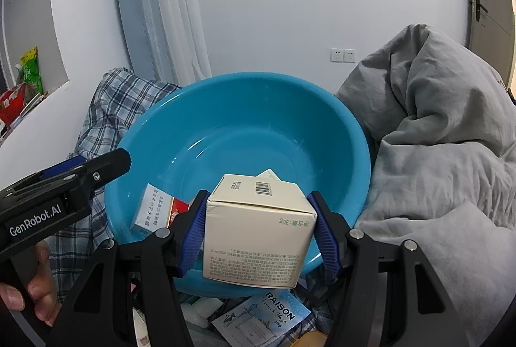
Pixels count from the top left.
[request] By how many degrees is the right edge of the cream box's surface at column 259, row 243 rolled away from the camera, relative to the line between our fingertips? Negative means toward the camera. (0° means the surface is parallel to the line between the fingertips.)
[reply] 0
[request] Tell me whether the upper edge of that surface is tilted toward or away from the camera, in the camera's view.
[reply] toward the camera
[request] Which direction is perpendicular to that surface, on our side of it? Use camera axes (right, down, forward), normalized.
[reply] [0.01, 0.17, -0.99]
